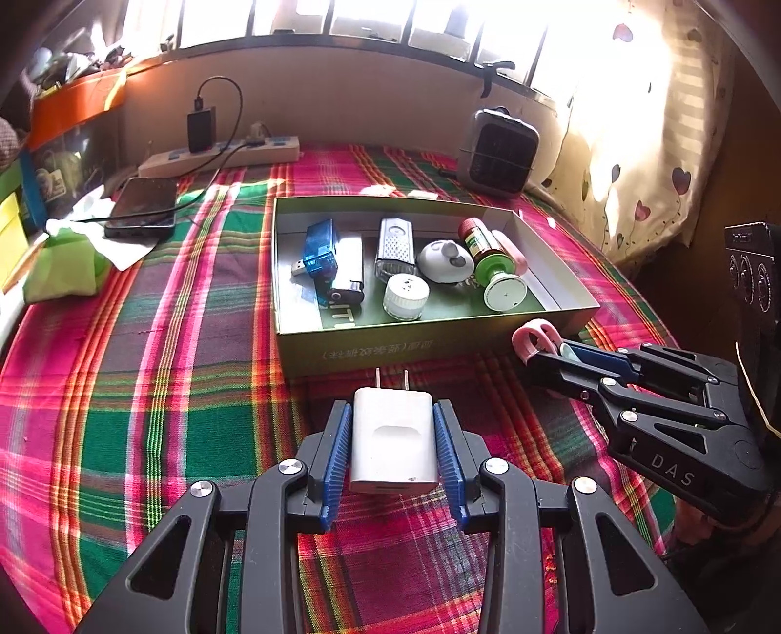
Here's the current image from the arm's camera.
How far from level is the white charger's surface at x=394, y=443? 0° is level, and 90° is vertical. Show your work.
Normal (right, down, forward): x=0.14, y=-0.66, z=-0.74
Up: x=0.19, y=-0.68, z=-0.70
Result: 4 degrees
